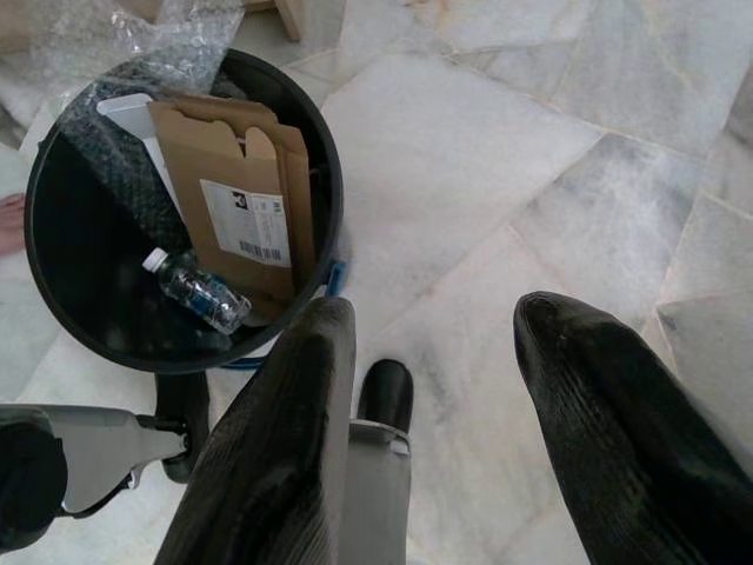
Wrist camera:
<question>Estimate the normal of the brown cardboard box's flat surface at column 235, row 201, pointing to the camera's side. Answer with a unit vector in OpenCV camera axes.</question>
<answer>x=-0.30, y=0.68, z=-0.67</answer>
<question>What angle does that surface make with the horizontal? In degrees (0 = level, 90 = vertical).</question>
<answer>50 degrees</answer>
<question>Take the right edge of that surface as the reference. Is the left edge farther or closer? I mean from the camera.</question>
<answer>farther</answer>
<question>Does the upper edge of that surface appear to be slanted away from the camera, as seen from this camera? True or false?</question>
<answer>false</answer>
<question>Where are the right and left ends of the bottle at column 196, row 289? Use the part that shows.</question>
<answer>column 241, row 323 and column 150, row 253</answer>
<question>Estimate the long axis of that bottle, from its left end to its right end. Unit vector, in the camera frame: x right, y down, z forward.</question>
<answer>x=0.81, y=0.57, z=-0.17</answer>
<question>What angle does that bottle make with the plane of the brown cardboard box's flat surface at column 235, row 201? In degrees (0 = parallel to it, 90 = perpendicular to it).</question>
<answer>15 degrees</answer>
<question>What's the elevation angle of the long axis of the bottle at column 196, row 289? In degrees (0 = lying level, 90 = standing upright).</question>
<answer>5 degrees</answer>
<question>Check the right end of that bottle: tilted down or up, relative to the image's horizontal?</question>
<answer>down</answer>
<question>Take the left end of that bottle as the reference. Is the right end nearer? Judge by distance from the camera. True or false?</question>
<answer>true</answer>
